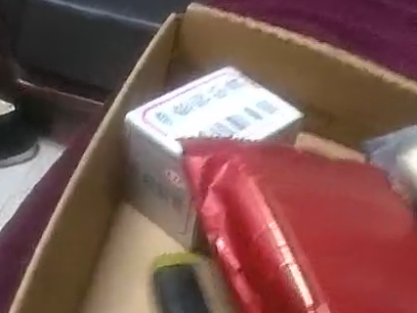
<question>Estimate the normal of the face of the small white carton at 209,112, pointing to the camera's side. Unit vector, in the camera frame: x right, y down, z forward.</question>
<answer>x=0.15, y=-0.75, z=-0.65</answer>
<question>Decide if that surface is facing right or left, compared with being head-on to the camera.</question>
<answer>Right.</answer>
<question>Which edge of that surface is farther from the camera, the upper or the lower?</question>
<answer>Upper.</answer>
